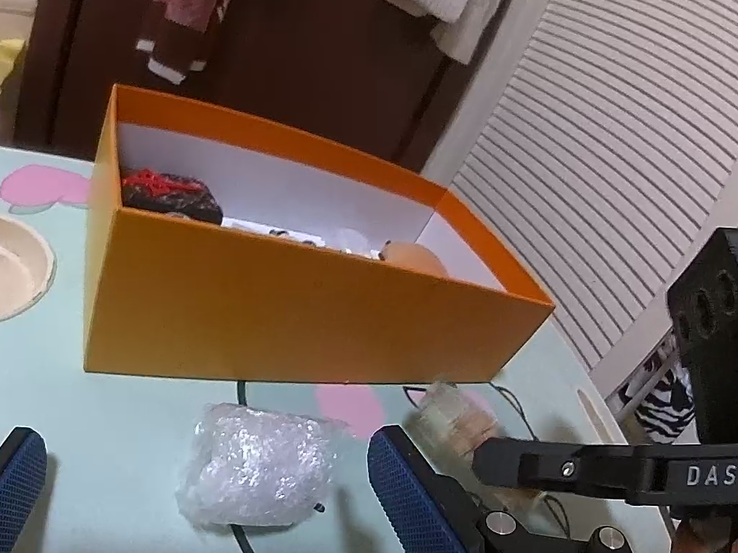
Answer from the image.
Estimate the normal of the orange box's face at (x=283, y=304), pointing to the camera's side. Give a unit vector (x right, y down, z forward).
[0.43, 0.65, -0.62]
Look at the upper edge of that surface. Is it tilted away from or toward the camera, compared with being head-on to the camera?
Toward
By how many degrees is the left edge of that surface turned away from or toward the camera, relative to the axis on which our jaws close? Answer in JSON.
{"direction": "toward", "degrees": 11}
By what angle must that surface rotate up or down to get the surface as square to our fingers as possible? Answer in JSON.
{"turn": "up", "degrees": 30}
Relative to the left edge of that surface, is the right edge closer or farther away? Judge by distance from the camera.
Farther away
